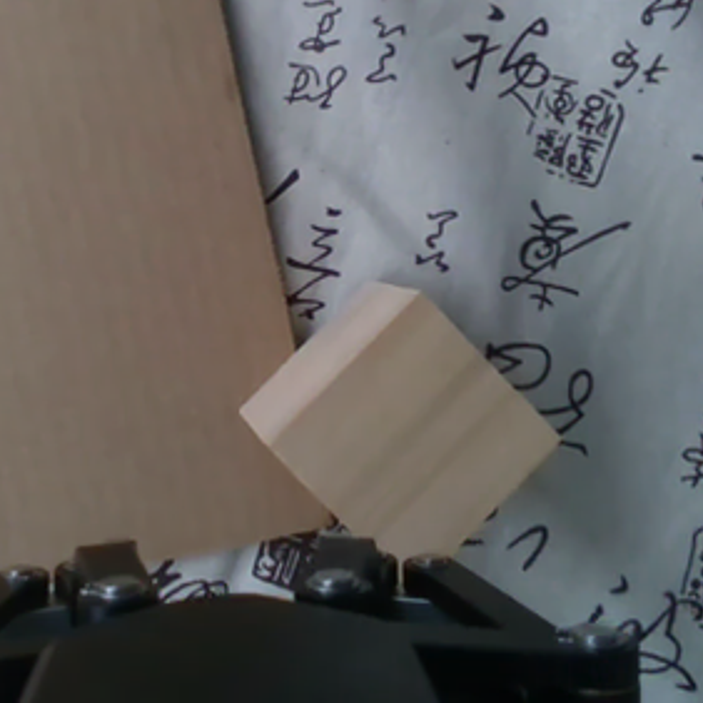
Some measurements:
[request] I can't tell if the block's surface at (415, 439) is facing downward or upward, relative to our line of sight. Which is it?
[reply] down
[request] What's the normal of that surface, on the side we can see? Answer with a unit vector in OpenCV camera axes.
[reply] x=0.20, y=0.11, z=-0.97
